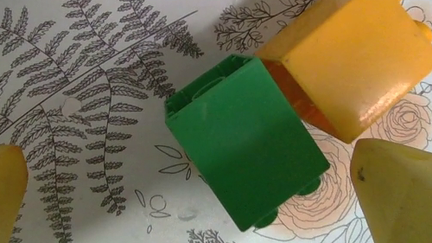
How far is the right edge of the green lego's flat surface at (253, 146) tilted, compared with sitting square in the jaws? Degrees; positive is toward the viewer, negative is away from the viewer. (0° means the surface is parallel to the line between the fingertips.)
-4
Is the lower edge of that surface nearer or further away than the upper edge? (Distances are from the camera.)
further away
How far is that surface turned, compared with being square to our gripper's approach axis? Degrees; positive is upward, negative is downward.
22
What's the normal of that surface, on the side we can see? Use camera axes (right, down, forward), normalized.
[0.15, 0.31, -0.94]
